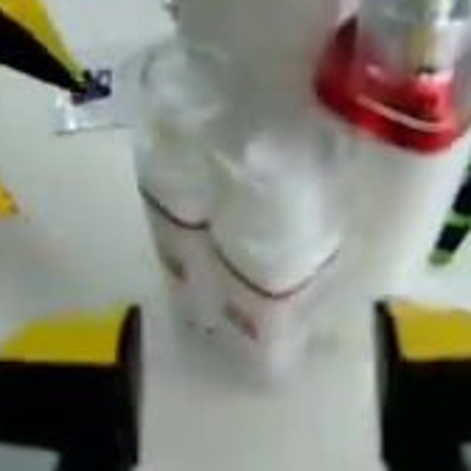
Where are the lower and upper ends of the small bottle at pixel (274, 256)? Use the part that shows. (263, 382) and (283, 129)
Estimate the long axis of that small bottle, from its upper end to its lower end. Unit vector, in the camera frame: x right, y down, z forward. (0.00, 0.62, 0.79)
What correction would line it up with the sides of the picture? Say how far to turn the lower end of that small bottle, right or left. turn it right by 4 degrees
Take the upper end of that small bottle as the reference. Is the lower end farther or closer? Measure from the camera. farther
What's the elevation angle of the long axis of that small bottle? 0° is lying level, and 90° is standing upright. 83 degrees
